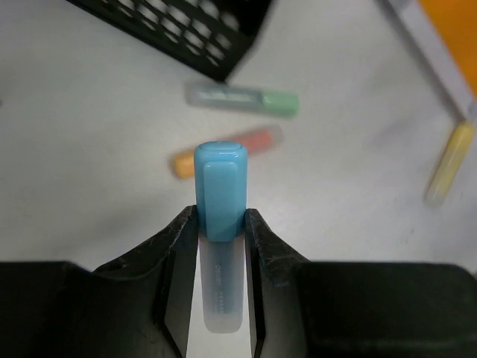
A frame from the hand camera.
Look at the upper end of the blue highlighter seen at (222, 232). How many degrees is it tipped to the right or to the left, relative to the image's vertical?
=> to the left by 1°
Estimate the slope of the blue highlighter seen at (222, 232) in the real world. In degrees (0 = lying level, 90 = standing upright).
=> 30°
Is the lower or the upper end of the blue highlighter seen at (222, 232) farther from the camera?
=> the lower end
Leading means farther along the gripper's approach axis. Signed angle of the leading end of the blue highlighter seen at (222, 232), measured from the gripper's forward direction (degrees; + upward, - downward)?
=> 68
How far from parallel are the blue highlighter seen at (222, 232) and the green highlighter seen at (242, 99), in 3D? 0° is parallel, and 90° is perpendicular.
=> 81°
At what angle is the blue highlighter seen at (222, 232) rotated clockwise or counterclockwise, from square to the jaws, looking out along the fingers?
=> 0°
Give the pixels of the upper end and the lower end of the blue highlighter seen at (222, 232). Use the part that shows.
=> (220, 141) and (224, 332)
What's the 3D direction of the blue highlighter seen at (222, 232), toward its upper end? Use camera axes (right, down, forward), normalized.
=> x=0.01, y=-0.88, z=-0.48
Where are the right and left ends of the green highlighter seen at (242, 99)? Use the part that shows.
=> (299, 106) and (186, 92)
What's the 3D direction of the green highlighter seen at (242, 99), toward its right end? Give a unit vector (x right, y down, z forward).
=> x=0.97, y=0.07, z=0.22
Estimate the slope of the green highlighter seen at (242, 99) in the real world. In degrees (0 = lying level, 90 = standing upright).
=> 6°
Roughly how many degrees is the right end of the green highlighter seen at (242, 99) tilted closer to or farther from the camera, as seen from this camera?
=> farther from the camera by 12°
